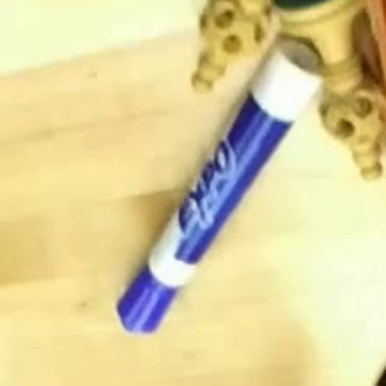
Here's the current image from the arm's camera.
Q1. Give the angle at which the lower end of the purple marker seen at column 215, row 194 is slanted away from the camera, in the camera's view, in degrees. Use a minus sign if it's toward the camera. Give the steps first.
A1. Ends: lower column 128, row 329; upper column 310, row 48
Axis, upper to lower (right, down, forward): [-0.47, 0.71, 0.52]
Result: 31

